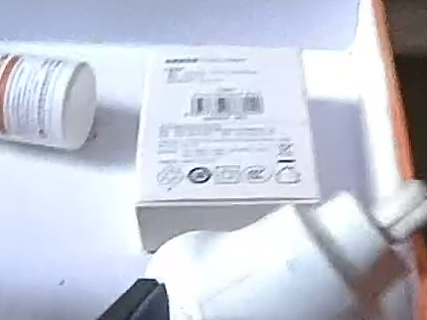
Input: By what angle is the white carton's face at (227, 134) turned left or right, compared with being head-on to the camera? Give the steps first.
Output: Normal (right, down, forward): [-0.03, -0.68, -0.73]
Result: Left by 1°
